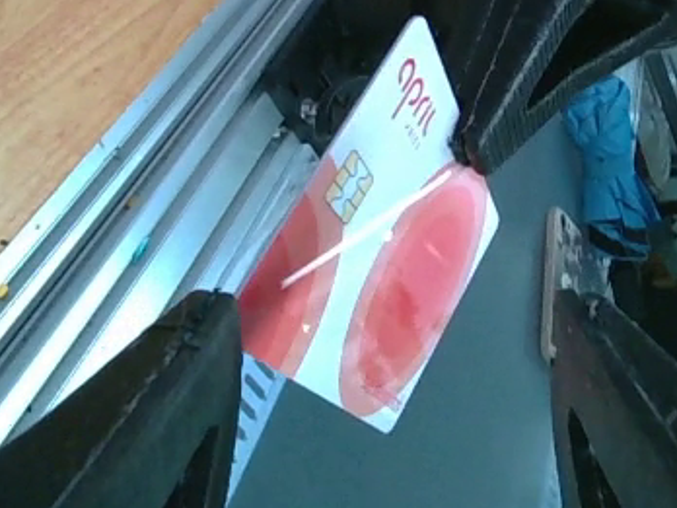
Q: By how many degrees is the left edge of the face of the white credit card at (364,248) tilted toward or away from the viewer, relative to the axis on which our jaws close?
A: toward by 55 deg
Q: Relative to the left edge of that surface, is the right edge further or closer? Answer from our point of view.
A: further
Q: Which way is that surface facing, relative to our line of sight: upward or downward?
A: down
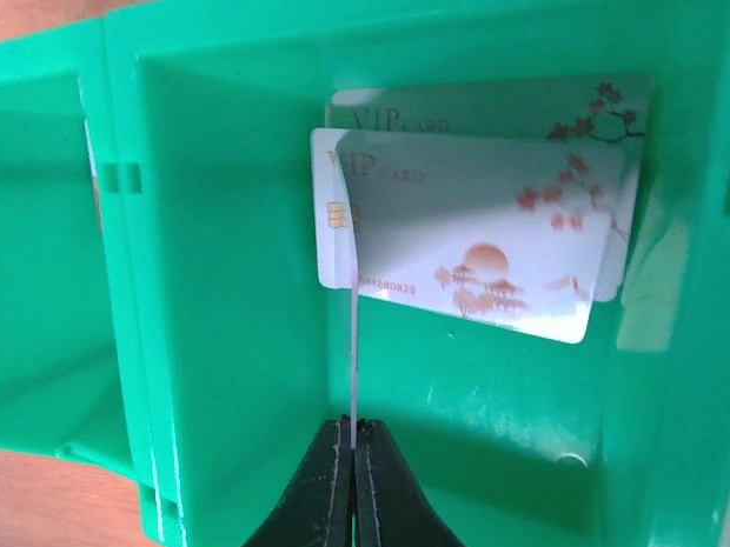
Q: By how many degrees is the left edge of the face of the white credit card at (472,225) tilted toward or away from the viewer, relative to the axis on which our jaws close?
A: away by 26 deg
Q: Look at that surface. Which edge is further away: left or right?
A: left
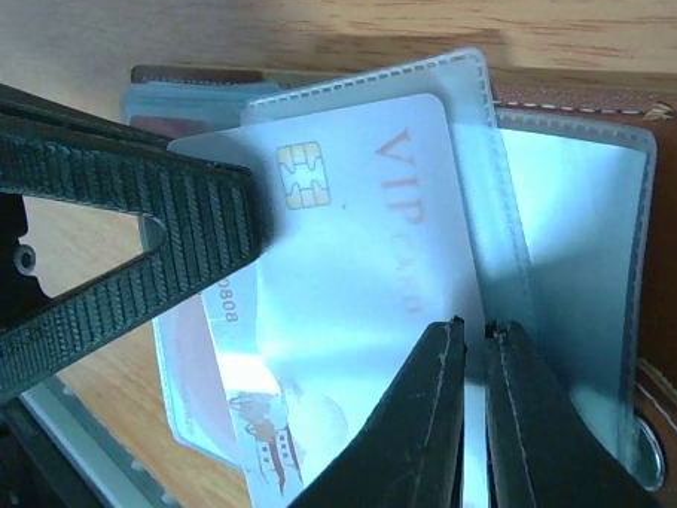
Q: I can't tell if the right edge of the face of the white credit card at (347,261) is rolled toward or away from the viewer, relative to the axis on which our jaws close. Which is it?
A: toward
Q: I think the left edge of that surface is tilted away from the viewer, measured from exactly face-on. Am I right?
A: yep
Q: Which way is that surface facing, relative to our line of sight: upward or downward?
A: down
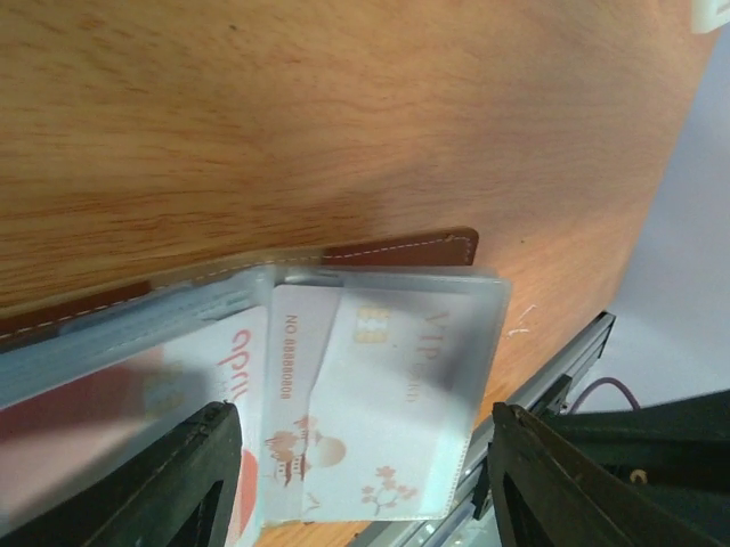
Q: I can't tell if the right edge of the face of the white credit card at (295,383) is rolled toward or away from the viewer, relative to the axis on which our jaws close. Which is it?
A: away
